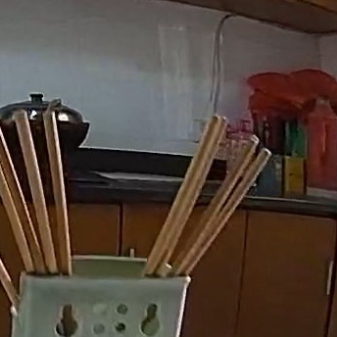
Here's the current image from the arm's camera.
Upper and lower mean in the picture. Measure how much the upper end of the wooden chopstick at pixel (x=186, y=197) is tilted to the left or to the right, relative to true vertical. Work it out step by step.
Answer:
Ends: upper (x=220, y=116); lower (x=148, y=277)
Axis, lower to upper (right, down, forward): x=0.42, y=-0.90, z=-0.10
Up: x=0.07, y=-1.00, z=-0.01
Result: To the right by 21 degrees
